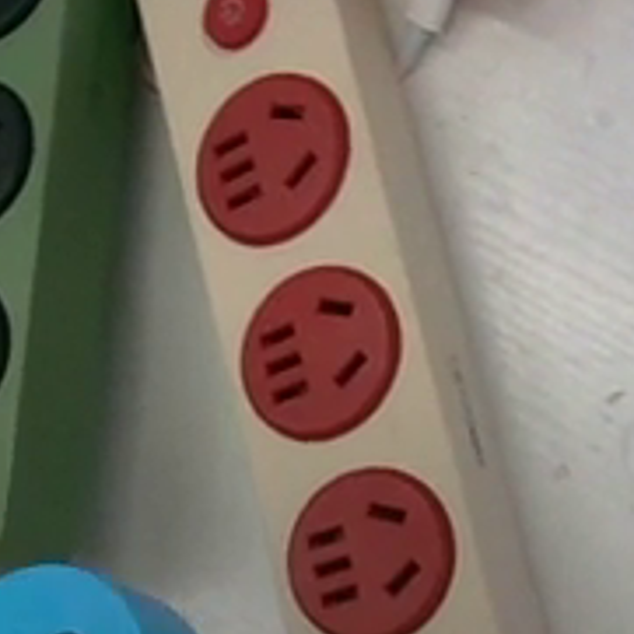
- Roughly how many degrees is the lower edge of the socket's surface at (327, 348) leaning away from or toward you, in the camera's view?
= Toward me by 15°.
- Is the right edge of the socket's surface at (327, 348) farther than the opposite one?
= No.
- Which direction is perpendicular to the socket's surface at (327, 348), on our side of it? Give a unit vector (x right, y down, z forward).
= [-0.45, -0.24, -0.86]
